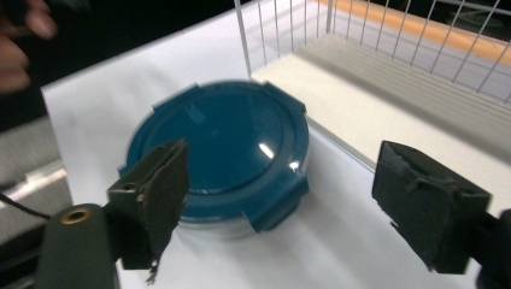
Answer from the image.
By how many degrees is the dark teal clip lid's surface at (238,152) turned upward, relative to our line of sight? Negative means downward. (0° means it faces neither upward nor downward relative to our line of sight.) 38
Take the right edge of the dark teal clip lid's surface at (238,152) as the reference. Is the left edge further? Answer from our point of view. yep
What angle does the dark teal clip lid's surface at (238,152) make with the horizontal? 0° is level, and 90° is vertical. 2°
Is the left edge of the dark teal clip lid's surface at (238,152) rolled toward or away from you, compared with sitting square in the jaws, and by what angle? 6° away from me
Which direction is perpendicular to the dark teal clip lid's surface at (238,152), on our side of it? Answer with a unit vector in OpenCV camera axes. x=-0.10, y=-0.63, z=-0.77
